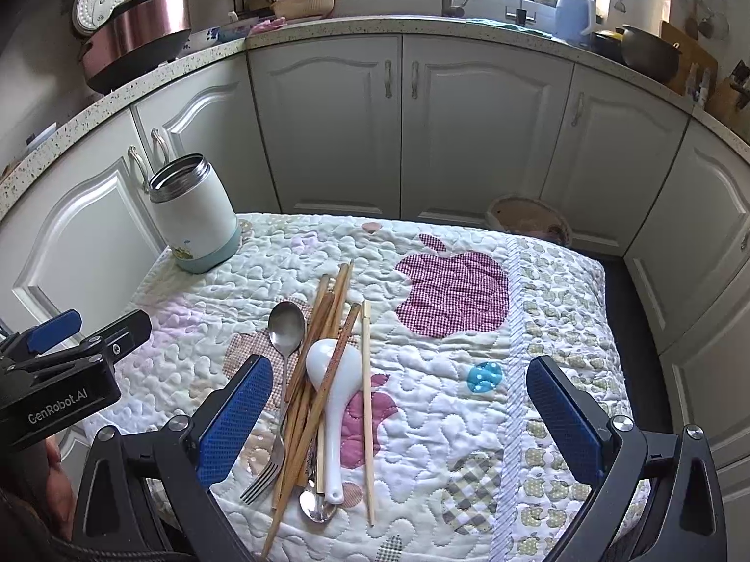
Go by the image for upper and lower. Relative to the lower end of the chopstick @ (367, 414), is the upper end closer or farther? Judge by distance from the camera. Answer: farther
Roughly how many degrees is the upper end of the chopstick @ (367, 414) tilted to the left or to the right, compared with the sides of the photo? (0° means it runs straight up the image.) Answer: to the left by 2°
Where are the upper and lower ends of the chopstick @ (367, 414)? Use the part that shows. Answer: (365, 300) and (372, 525)
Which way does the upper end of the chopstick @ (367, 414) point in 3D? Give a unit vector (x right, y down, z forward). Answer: [-0.02, -0.77, 0.64]
